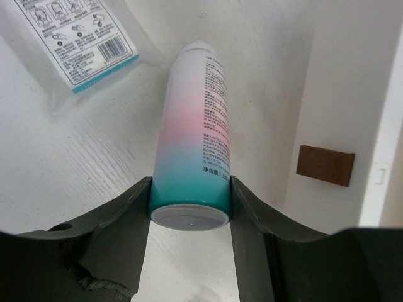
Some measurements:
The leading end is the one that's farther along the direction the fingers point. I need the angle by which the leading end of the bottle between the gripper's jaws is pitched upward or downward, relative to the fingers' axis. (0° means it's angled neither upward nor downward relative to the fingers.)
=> 6 degrees up
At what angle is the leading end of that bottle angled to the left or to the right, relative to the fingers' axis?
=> 1 degree right
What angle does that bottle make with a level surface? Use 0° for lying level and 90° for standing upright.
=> 42 degrees
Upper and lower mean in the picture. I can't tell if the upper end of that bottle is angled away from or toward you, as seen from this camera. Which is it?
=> away
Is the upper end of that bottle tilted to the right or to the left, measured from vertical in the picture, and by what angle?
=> 3 degrees right
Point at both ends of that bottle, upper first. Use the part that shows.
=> (x=199, y=41) and (x=189, y=230)
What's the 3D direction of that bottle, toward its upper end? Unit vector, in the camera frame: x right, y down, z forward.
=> x=0.03, y=-0.83, z=0.56
